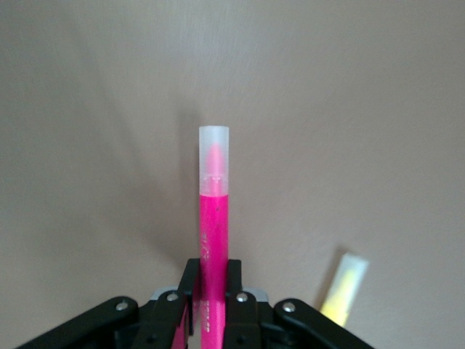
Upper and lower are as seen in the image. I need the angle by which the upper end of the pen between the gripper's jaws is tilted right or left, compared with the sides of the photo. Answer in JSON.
{"direction": "none", "degrees": 0}
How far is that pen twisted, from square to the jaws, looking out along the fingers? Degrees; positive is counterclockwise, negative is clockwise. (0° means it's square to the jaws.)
-1
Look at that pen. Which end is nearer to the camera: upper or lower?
upper
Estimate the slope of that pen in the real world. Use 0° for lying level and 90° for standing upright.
1°
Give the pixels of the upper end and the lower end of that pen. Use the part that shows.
(213, 126) and (213, 348)
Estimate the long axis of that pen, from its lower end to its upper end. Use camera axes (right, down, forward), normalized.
(0.01, -1.00, -0.09)
